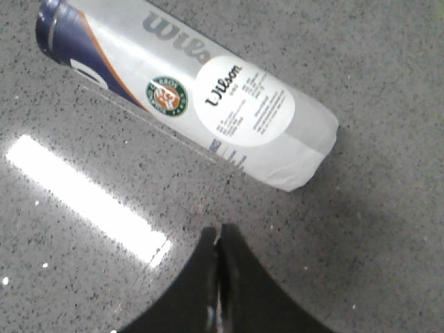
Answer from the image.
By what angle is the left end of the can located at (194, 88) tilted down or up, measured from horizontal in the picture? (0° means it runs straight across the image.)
Up by 29 degrees
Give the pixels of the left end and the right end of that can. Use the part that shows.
(42, 2) and (324, 160)
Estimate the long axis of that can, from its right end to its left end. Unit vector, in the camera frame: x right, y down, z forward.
(-0.87, -0.49, -0.01)
